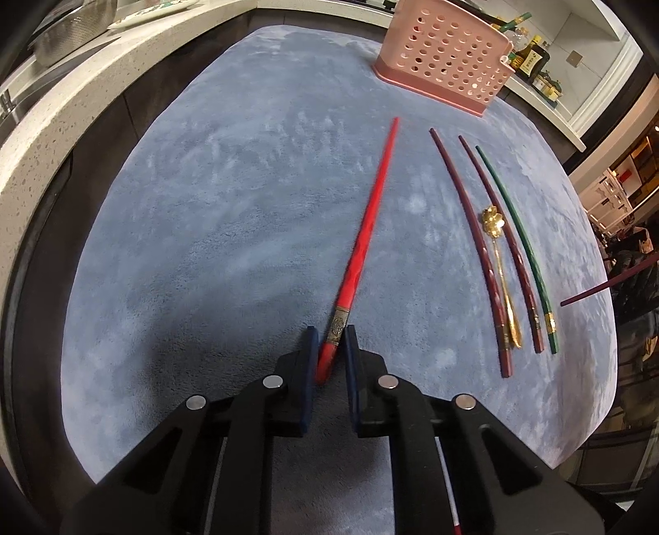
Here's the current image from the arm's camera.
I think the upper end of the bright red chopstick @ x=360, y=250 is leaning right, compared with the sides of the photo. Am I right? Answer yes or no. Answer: Yes.
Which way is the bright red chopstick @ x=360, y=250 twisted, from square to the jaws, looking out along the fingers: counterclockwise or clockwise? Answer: Clockwise.
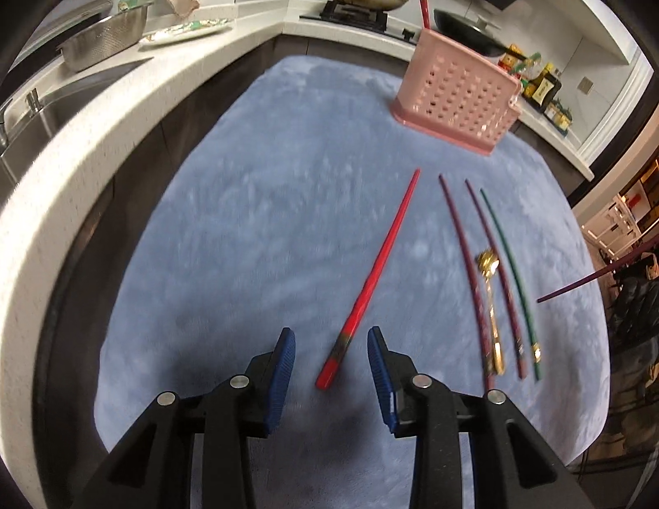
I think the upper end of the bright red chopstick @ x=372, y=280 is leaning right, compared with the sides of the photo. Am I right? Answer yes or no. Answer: Yes.
